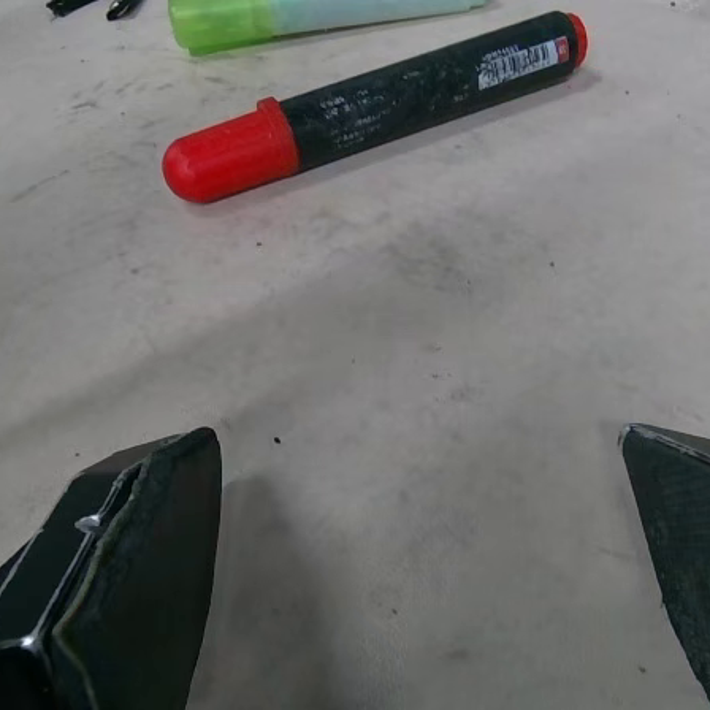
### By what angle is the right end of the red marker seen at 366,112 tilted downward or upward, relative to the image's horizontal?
18 degrees up

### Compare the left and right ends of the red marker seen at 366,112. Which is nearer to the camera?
left

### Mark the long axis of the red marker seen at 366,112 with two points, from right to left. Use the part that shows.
587,40 and 164,180

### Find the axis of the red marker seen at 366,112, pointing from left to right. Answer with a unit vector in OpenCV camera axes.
x=0.90, y=-0.38, z=0.22

